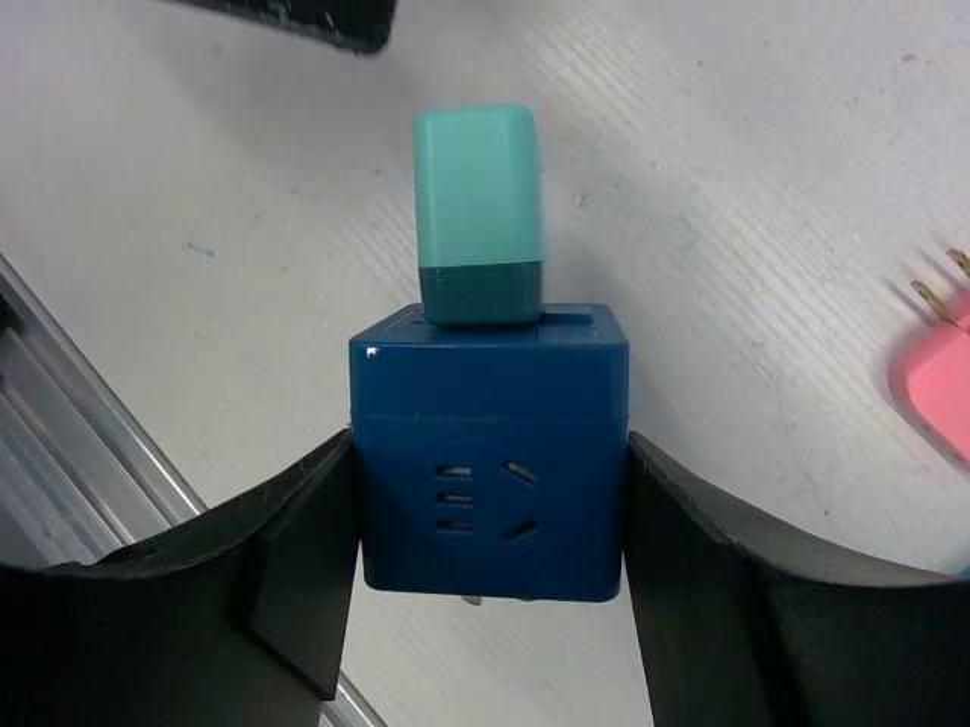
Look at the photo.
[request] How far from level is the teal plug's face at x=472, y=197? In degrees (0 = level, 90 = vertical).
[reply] 11°
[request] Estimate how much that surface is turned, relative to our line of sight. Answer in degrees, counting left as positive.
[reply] 7
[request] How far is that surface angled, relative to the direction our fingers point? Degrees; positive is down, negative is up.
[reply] -40
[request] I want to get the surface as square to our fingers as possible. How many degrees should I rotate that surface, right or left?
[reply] Turn it right by 5°
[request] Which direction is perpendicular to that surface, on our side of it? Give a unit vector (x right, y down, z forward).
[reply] x=-0.09, y=0.16, z=-0.98
